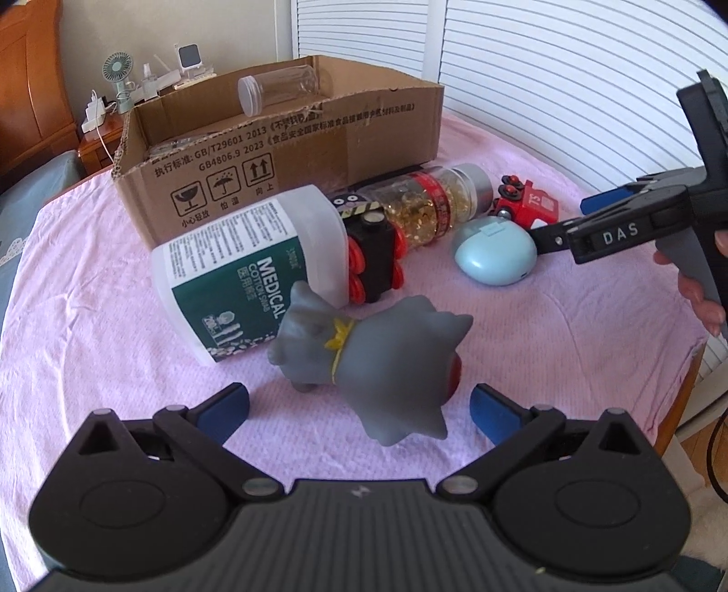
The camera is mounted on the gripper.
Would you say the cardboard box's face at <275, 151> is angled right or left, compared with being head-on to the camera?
right
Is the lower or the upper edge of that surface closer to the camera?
the upper edge
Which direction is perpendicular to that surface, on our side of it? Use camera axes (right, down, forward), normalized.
(0.56, 0.64, -0.53)
